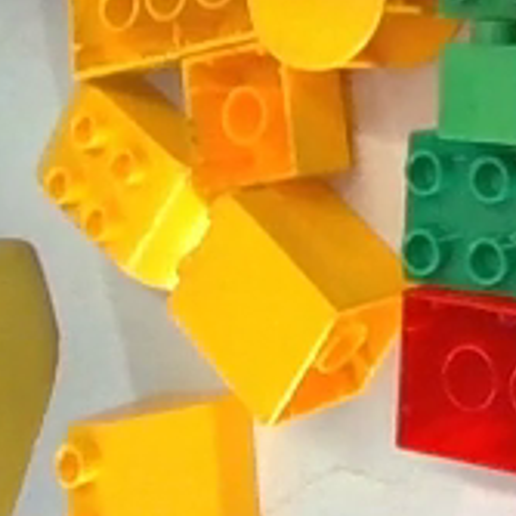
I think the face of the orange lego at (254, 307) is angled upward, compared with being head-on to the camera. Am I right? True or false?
False
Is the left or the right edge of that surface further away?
The left edge
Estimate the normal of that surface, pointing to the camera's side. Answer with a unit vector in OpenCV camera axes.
(-0.67, 0.10, -0.73)
